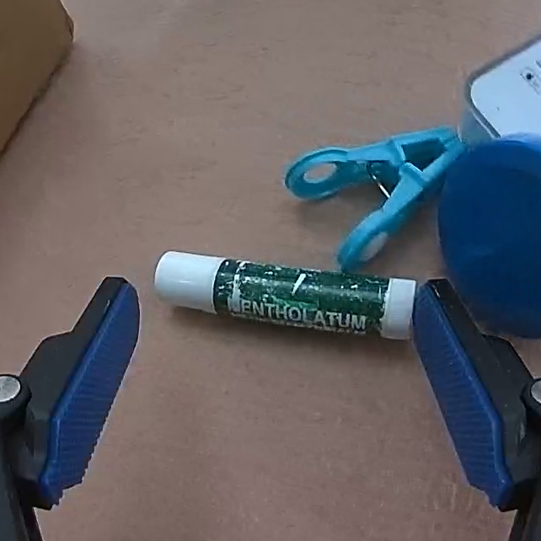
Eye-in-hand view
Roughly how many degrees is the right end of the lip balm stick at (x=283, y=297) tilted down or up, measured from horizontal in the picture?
down by 8 degrees

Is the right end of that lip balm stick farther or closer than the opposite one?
closer

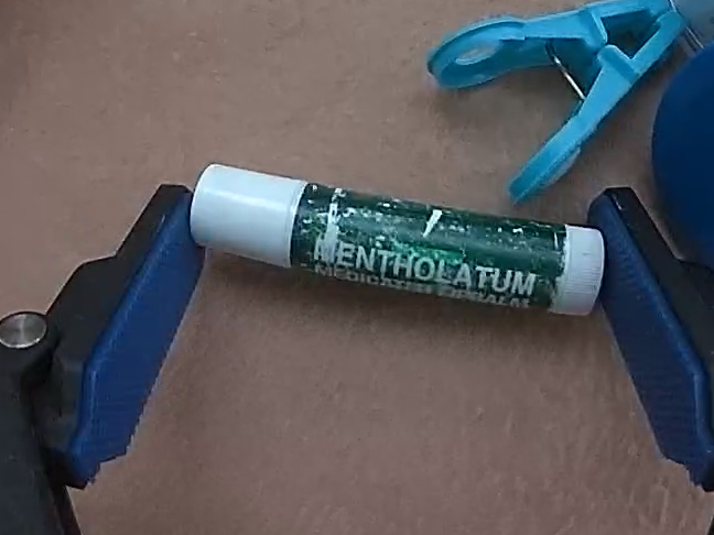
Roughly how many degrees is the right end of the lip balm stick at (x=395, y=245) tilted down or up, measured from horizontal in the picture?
down by 11 degrees

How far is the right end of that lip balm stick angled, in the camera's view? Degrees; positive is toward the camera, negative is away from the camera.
3

